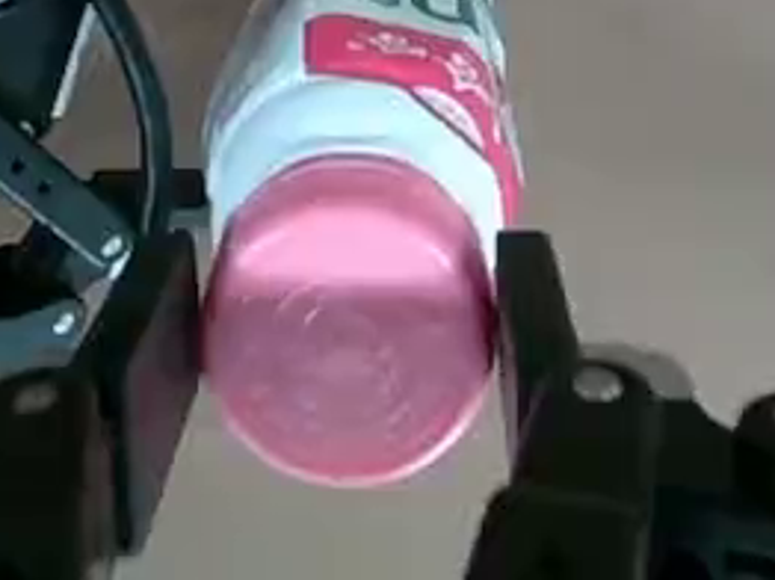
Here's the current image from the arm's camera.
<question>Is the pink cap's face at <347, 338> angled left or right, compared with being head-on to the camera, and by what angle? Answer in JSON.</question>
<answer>{"direction": "left", "degrees": 2}</answer>
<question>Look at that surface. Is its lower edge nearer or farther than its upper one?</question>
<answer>Farther.</answer>
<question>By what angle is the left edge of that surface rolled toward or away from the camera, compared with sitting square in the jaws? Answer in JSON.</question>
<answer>{"direction": "toward", "degrees": 1}</answer>
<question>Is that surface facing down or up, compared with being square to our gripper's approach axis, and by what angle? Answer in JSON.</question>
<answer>{"direction": "up", "degrees": 9}</answer>
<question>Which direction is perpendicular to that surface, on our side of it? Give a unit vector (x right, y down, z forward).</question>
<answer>(-0.01, 0.30, -0.96)</answer>
